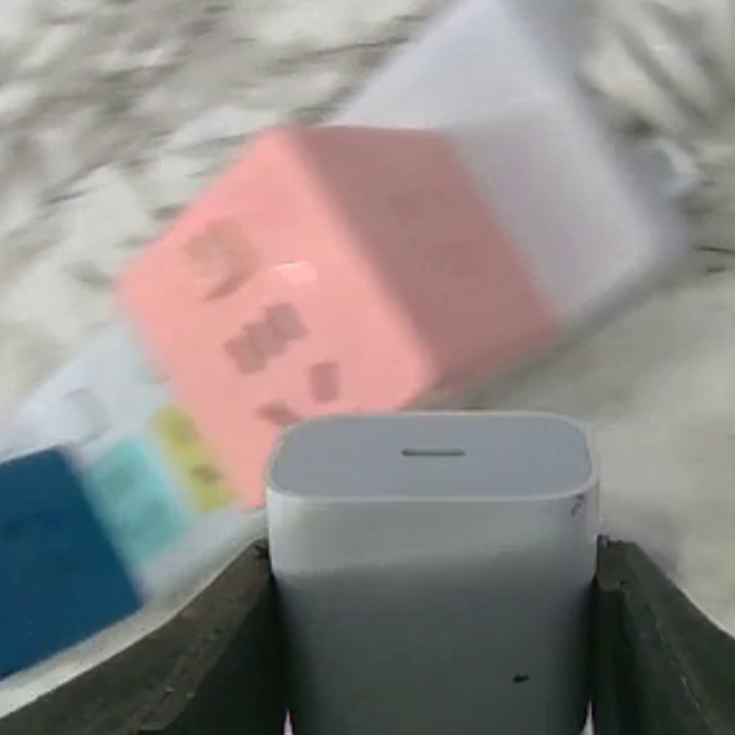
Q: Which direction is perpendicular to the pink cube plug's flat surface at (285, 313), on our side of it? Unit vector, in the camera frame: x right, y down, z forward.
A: x=-0.54, y=0.16, z=-0.83
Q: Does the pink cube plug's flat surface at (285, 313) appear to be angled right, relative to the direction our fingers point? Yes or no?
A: no
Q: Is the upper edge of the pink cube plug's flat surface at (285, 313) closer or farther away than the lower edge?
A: closer
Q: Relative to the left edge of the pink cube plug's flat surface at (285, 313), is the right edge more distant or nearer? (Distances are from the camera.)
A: nearer
